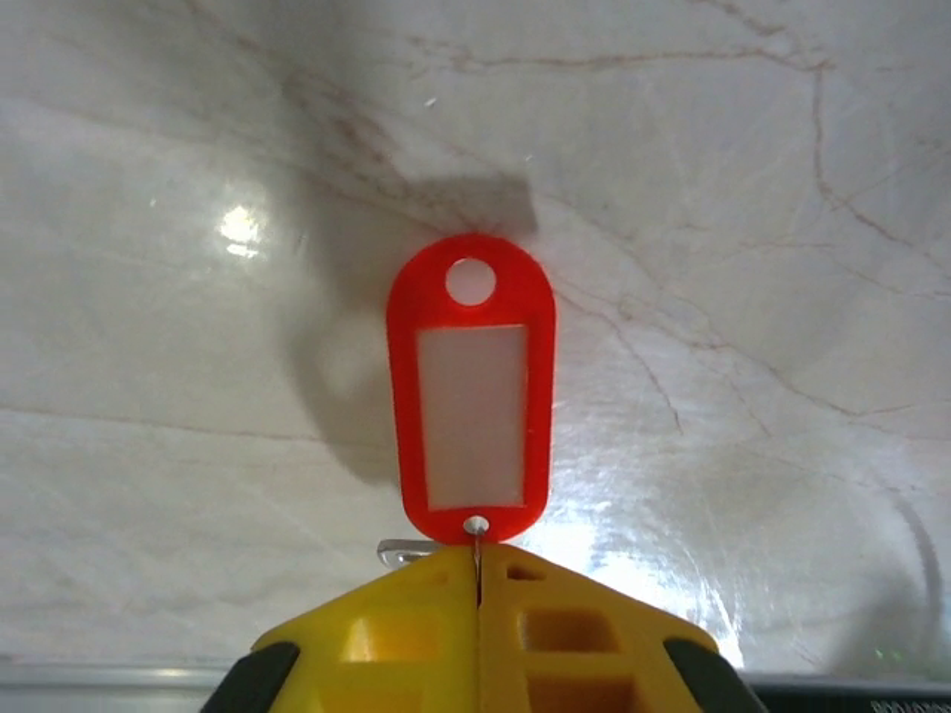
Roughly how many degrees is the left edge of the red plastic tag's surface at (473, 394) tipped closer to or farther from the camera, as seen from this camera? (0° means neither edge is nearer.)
closer to the camera by 3°

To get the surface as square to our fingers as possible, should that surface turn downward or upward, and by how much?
turn it upward by 7°

